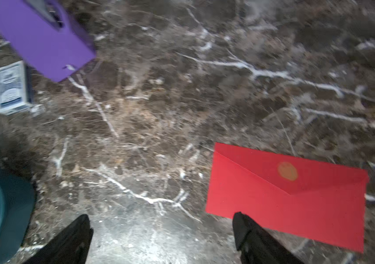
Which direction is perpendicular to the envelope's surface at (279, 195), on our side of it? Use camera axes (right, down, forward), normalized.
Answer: [0.05, -0.15, -0.99]
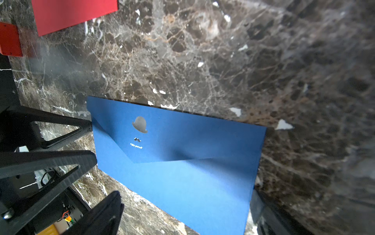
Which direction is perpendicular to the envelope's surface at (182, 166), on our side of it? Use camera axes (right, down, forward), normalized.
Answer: [-0.48, 0.20, -0.85]
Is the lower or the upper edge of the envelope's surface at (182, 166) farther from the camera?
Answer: The lower edge.
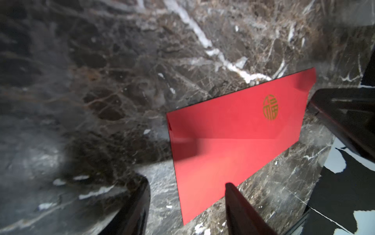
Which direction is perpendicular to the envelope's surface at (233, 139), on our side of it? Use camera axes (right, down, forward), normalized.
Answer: [0.51, 0.31, -0.81]
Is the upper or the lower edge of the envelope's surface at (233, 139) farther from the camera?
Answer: The lower edge.
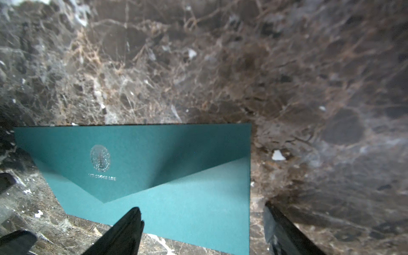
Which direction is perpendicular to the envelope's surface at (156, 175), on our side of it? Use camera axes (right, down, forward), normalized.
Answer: [-0.24, 0.37, -0.89]
